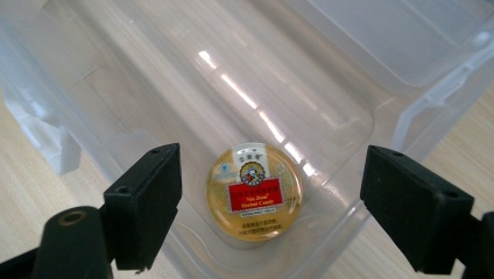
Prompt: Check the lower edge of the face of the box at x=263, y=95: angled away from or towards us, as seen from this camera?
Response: towards

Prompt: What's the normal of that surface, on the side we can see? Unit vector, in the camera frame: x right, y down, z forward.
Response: (0.05, -0.27, -0.96)

